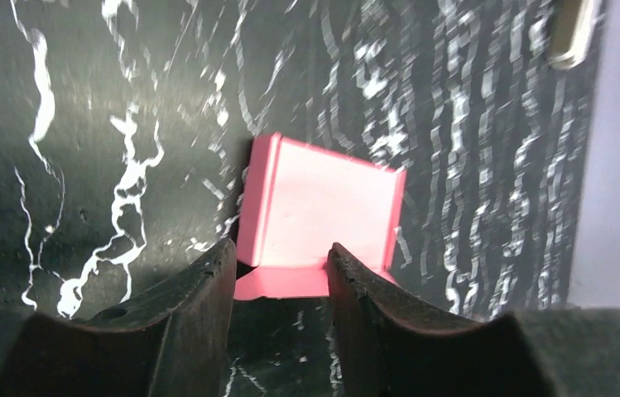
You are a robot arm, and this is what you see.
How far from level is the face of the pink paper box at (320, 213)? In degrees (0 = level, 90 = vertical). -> 0°
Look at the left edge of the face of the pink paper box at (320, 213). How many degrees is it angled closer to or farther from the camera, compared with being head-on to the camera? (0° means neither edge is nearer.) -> closer to the camera by 40°
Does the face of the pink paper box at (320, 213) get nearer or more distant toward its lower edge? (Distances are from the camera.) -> more distant
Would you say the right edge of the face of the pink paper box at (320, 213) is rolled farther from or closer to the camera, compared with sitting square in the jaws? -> farther from the camera
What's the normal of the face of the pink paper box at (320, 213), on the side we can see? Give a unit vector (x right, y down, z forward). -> (0.62, 0.11, -0.78)
